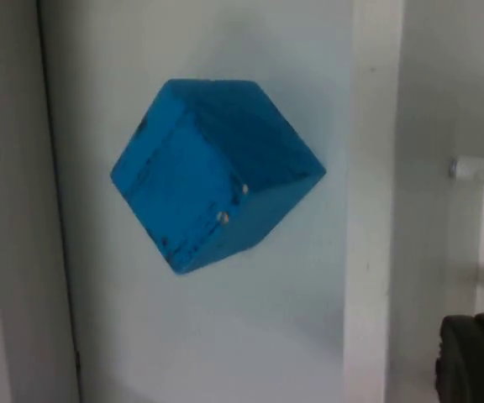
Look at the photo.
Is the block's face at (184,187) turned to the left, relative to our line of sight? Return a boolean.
True

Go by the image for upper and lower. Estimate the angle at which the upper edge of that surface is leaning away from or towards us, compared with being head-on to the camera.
11 degrees towards

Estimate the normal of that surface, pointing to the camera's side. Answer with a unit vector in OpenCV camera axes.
(-0.66, 0.14, -0.74)

